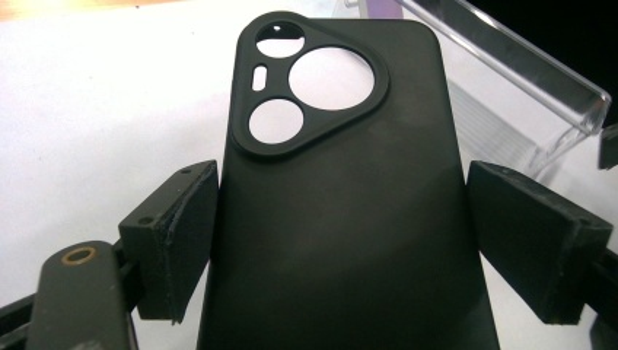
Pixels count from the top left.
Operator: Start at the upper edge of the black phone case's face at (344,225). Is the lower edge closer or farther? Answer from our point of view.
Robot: closer
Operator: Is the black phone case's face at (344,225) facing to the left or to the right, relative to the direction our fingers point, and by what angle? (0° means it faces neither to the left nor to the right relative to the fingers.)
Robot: 0°
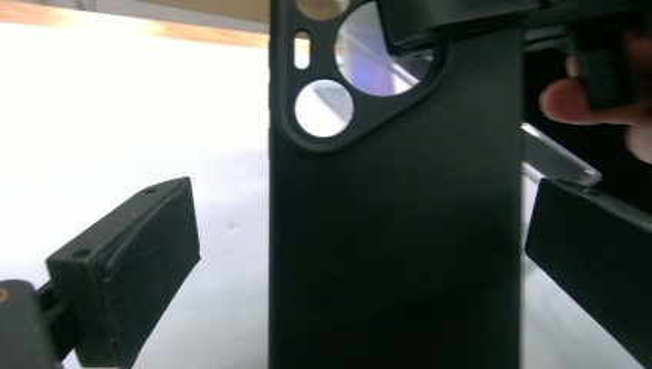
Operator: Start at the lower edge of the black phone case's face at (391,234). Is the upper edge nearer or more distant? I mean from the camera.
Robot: nearer
